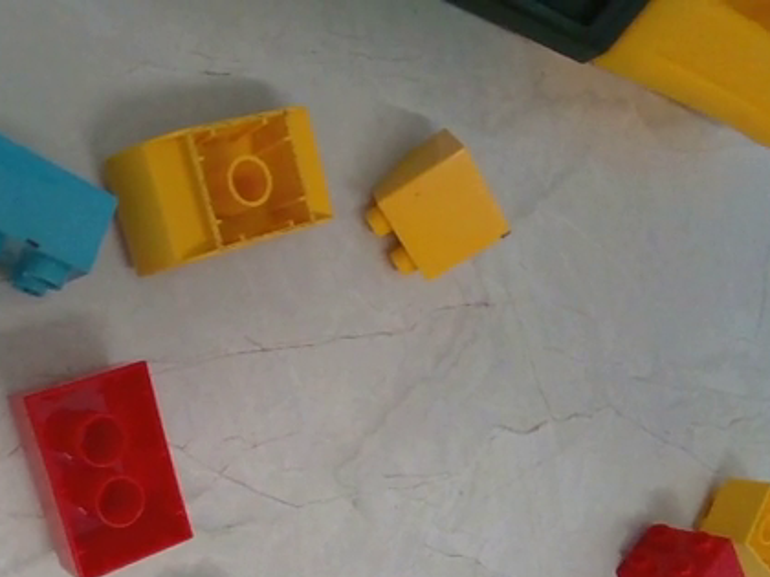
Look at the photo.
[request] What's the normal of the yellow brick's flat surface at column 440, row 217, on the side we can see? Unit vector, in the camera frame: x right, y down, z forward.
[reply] x=0.10, y=0.36, z=-0.93
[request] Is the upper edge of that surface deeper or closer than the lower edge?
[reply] closer
